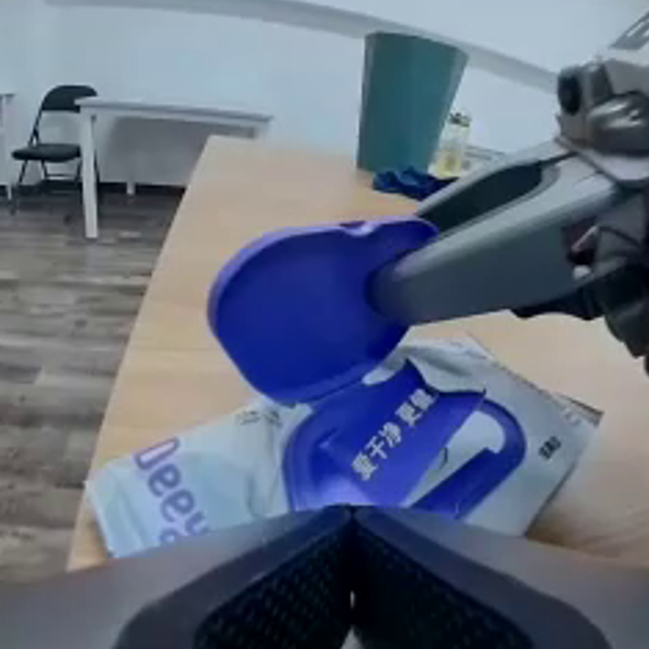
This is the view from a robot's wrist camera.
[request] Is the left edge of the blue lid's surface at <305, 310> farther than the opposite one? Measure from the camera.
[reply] nope
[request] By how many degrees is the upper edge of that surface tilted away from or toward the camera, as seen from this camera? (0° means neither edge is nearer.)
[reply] 26° toward
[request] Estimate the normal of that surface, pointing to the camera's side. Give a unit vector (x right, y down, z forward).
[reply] x=0.36, y=0.44, z=-0.82
